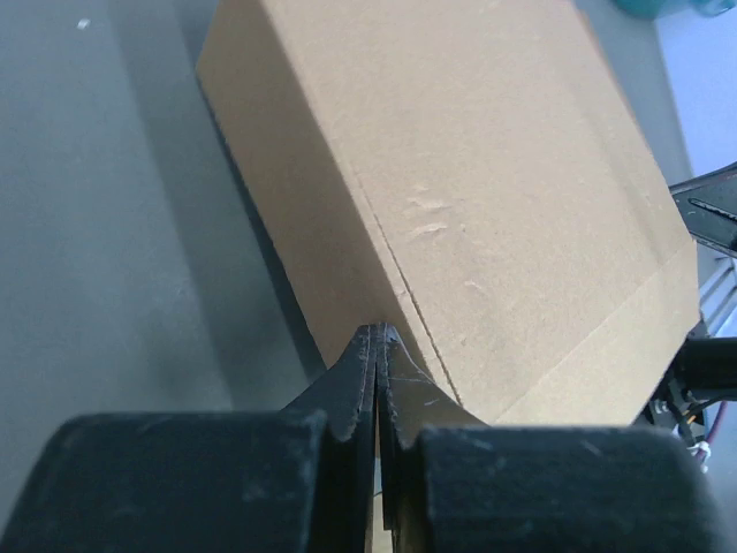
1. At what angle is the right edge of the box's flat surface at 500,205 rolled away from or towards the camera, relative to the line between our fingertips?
away from the camera by 35 degrees
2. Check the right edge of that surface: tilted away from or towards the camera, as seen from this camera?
away from the camera
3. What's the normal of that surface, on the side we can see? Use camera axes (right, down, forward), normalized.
x=0.54, y=-0.25, z=-0.80
